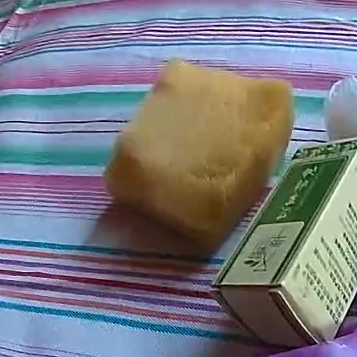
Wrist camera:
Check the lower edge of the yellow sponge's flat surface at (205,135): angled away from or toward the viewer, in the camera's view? toward
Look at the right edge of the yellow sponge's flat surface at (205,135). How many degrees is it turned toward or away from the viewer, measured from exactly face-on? toward by 6°
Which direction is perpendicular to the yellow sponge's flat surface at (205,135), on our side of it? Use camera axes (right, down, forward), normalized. x=-0.14, y=-0.53, z=-0.84
